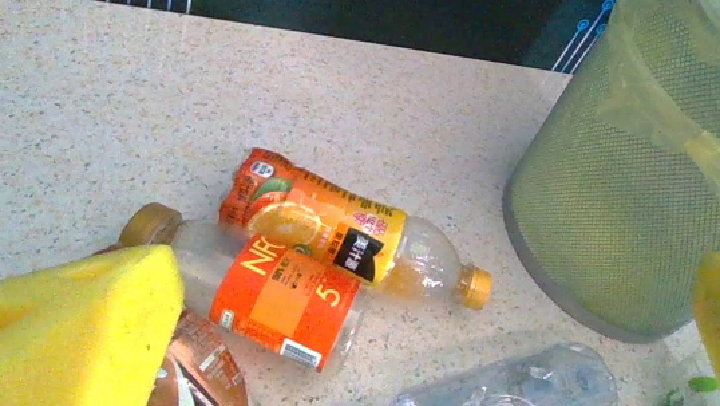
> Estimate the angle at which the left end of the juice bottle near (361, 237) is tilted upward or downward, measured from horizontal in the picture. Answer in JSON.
{"direction": "up", "degrees": 25}
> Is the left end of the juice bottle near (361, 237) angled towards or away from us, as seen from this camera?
Towards.
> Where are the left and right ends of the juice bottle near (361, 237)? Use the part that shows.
(234, 177) and (488, 297)
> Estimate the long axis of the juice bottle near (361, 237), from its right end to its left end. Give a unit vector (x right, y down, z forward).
[-0.89, -0.43, -0.14]
